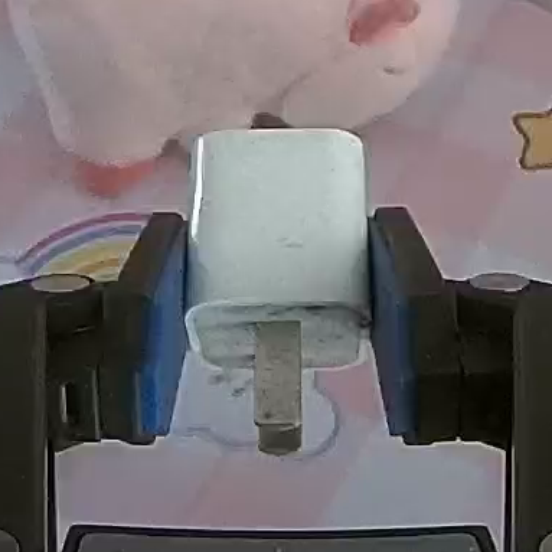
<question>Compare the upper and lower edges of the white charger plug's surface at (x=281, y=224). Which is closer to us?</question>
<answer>lower</answer>
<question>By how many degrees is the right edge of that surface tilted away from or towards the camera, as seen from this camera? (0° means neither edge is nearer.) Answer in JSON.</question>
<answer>{"direction": "towards", "degrees": 4}</answer>
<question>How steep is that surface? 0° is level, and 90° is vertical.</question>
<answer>3°</answer>
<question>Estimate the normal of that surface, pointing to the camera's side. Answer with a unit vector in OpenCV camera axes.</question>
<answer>[-0.06, -0.46, -0.89]</answer>
